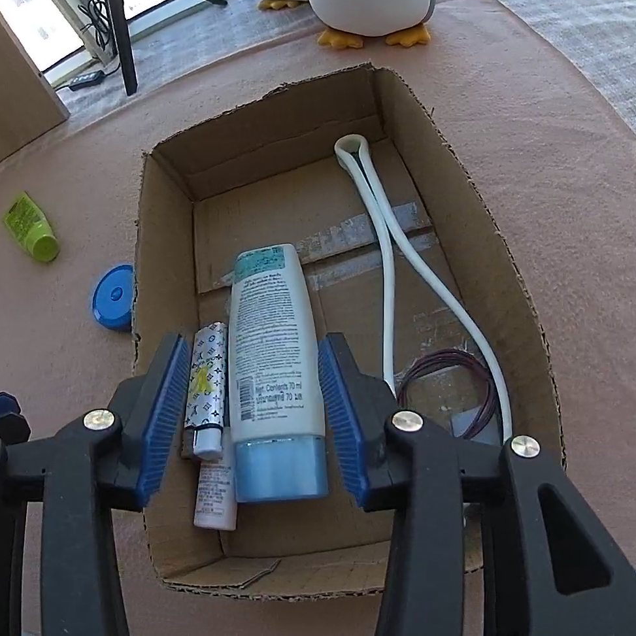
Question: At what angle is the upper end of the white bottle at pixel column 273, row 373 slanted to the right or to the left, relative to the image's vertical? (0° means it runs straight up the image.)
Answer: 3 deg to the left

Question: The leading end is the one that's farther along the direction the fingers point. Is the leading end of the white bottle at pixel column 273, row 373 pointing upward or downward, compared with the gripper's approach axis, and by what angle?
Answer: 36 deg upward

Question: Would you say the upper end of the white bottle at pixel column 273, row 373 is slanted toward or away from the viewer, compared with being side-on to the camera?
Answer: away from the viewer

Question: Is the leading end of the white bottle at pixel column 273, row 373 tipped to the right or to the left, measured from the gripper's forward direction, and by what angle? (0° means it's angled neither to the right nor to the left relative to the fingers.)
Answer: 2 deg to the left

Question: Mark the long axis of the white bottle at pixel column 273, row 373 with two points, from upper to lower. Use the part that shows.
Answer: column 266, row 245 and column 280, row 500

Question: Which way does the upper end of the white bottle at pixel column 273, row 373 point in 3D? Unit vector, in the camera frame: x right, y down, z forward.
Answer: [-0.12, -0.88, 0.45]

